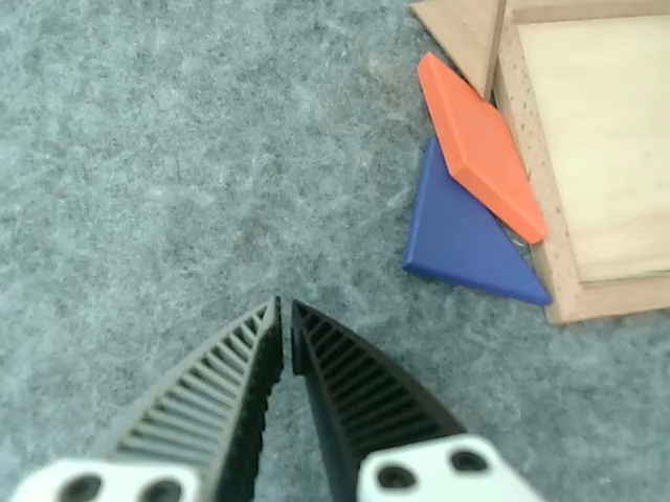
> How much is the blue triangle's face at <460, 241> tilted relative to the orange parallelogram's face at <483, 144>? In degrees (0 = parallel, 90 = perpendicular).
22 degrees.
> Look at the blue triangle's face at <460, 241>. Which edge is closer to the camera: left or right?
Left.
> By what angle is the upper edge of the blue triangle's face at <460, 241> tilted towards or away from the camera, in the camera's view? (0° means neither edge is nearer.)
15 degrees away.
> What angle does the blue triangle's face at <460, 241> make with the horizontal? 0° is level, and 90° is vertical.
7 degrees.
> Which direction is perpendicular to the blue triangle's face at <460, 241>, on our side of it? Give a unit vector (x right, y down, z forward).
x=0.21, y=-0.21, z=-0.96
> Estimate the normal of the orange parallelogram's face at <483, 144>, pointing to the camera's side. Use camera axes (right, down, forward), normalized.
x=0.49, y=-0.39, z=-0.78
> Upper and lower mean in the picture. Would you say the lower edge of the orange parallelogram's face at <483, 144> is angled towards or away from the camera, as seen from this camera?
Towards.
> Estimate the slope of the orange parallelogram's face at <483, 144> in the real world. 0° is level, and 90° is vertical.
28 degrees.
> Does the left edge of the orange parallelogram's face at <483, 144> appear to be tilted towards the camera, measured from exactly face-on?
Yep.
